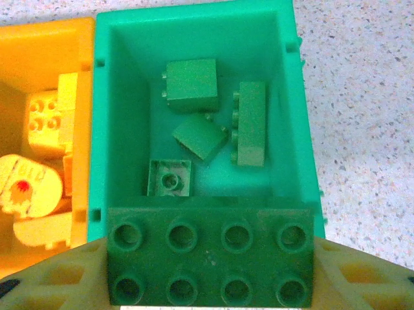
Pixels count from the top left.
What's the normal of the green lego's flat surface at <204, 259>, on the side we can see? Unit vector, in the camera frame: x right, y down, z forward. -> (-0.04, 0.05, -1.00)
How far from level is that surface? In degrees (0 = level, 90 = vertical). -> 14 deg.
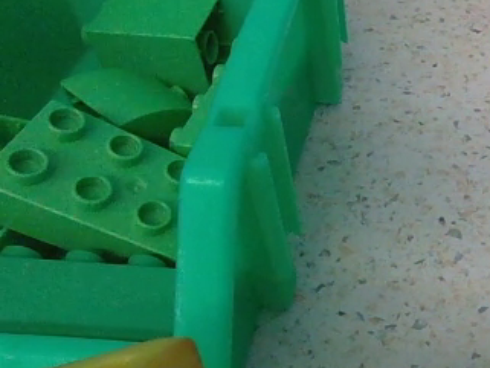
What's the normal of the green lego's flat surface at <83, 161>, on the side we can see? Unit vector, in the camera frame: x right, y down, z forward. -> (0.15, -0.46, -0.87)
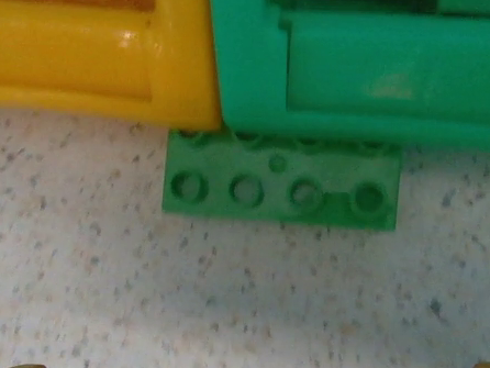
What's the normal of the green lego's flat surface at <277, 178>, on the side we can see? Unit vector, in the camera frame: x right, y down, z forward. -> (-0.20, -0.03, -0.98)
